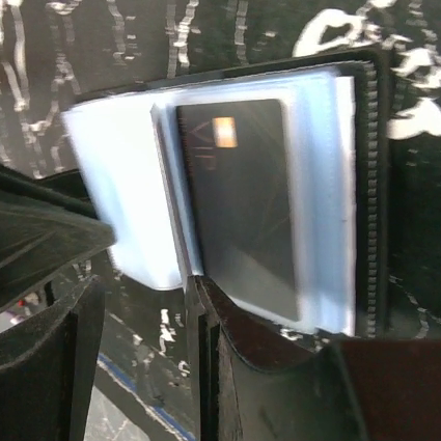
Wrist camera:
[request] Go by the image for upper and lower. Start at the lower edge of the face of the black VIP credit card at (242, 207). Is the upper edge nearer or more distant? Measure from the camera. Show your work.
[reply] Normal (right, down, forward): (-0.66, 0.38, -0.65)
Result: Nearer.
